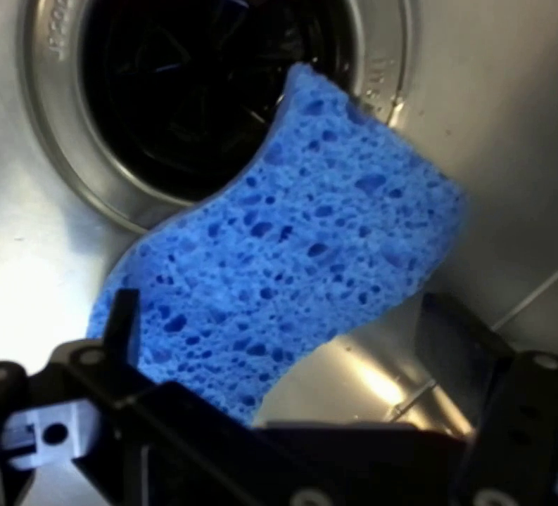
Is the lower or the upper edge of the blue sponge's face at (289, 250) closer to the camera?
The upper edge.
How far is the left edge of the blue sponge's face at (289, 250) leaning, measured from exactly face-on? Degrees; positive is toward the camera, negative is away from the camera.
12
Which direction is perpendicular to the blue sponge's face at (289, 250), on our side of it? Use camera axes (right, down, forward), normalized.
[0.18, 0.32, -0.93]
